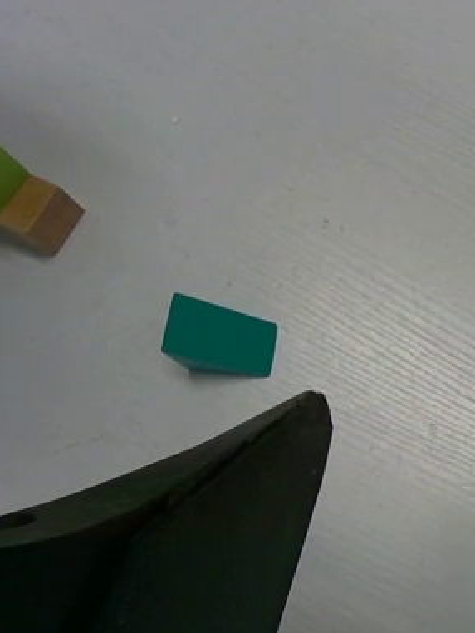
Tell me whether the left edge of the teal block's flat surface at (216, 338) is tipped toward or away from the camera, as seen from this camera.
toward
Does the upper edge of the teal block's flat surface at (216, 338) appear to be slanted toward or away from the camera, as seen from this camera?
away
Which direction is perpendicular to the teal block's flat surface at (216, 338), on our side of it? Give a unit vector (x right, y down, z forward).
x=0.52, y=-0.16, z=-0.84
